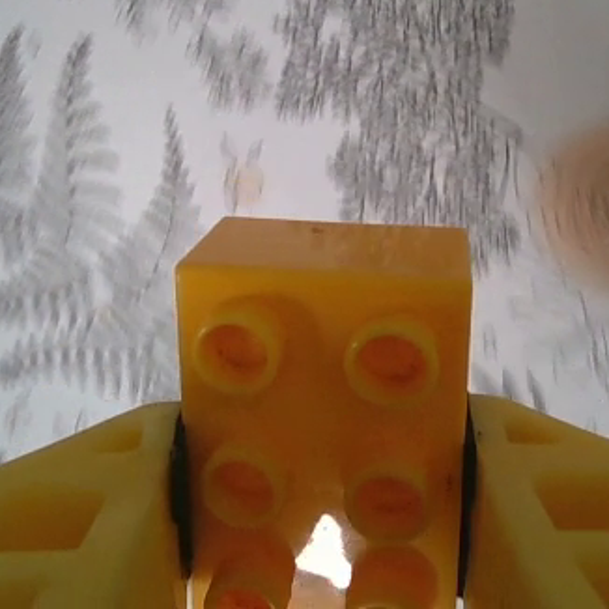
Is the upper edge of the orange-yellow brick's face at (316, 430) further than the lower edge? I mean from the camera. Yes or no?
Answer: no
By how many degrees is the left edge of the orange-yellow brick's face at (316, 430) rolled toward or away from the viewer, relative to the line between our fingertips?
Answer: away by 7°
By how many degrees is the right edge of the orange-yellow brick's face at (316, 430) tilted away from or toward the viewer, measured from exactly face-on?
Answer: toward by 8°
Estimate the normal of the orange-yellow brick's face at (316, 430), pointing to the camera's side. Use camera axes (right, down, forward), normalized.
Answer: (-0.13, 0.31, -0.94)
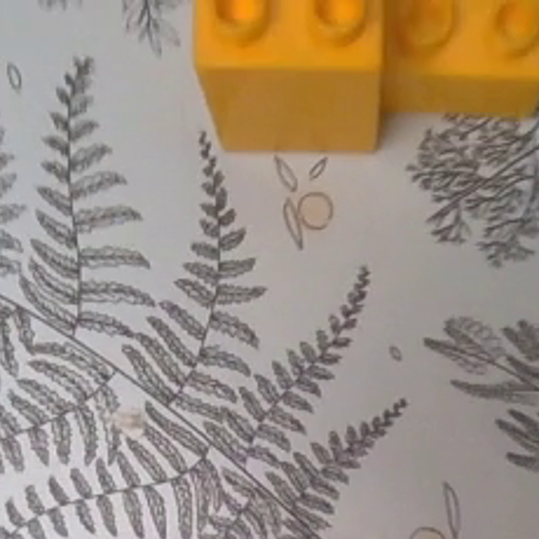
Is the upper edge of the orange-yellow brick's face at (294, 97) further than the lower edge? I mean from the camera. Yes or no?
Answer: no
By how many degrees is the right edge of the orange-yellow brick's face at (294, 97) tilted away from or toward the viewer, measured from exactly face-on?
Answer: toward by 3°
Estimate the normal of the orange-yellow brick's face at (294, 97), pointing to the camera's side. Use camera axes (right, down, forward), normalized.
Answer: (-0.02, 0.97, -0.25)
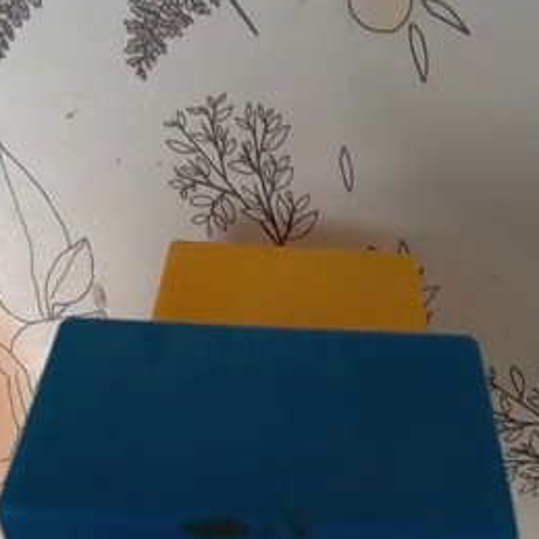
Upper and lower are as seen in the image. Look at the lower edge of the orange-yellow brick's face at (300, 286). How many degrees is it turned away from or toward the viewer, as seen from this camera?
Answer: toward by 57°
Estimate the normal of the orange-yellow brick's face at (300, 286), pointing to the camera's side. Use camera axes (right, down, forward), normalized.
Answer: (0.02, -0.85, -0.53)
